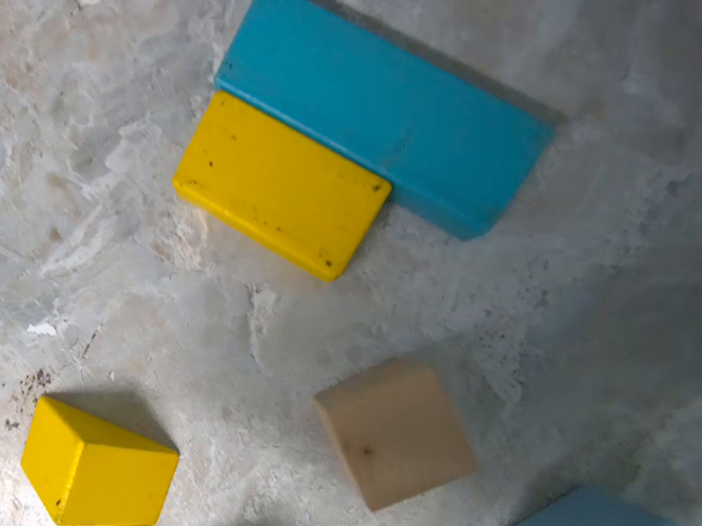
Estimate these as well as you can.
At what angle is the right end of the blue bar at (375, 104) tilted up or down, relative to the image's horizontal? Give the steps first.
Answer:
Ends: right (522, 191); left (238, 23)
Result: 31° down.
